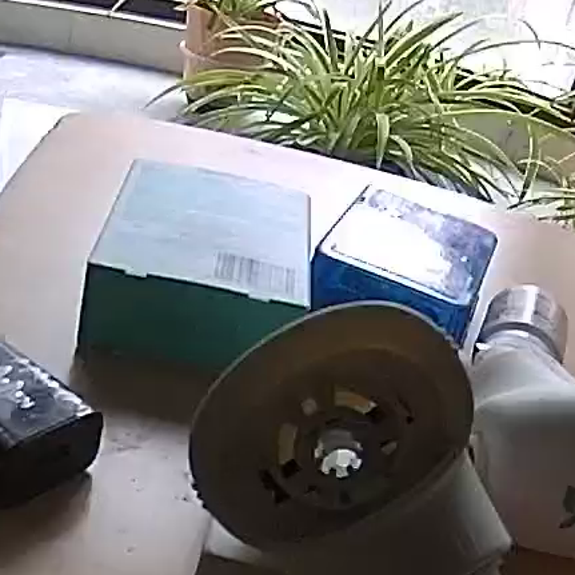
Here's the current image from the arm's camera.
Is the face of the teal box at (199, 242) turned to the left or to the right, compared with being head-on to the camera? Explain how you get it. Normal (right, down, forward): x=0.23, y=-0.86, z=-0.45
Result: right
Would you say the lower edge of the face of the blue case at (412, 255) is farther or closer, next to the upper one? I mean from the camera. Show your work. Normal (right, down, forward): x=0.23, y=-0.86, z=-0.45
Result: closer
